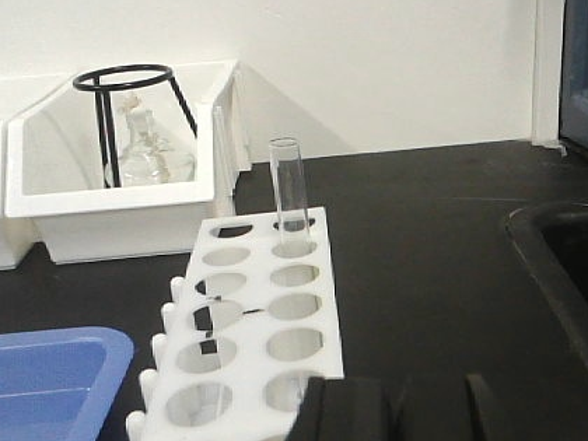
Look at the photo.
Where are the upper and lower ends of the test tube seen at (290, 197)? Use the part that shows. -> (283, 137) and (296, 257)
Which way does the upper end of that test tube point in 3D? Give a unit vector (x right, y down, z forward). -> (-0.08, -0.84, -0.54)
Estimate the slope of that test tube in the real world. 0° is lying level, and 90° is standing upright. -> 81°
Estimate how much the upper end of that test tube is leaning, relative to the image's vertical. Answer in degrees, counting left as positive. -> 6
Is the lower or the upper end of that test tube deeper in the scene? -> the lower end
